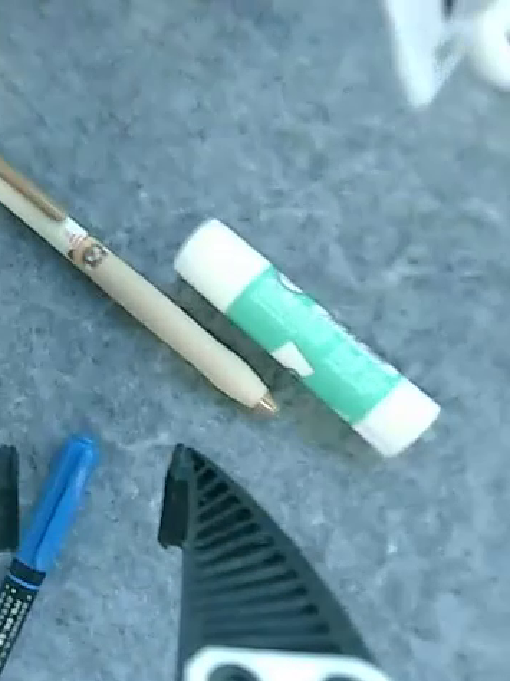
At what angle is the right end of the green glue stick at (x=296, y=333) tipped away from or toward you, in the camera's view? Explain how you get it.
Ends: right (x=415, y=439); left (x=189, y=238)
Axis, left to right (right, down, forward): [0.72, 0.69, -0.09]
Result: toward by 3°

